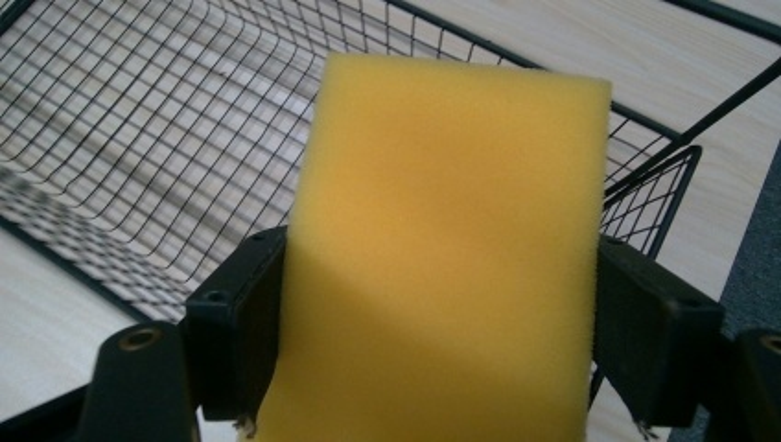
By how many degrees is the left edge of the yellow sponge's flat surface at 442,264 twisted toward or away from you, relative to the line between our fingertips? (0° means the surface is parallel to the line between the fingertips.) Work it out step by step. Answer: Normal (right, down, forward): x=-0.07, y=-0.14, z=-0.99
Line between the fingertips: x=1.00, y=0.01, z=0.01
Result: away from me by 4°
